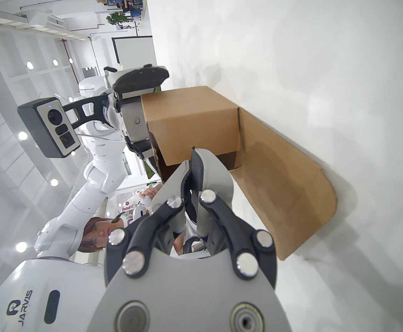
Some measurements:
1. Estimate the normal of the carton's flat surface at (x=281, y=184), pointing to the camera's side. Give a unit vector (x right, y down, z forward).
(-0.94, 0.23, -0.25)
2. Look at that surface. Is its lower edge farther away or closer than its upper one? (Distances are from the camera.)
farther away
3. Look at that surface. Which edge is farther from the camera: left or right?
left
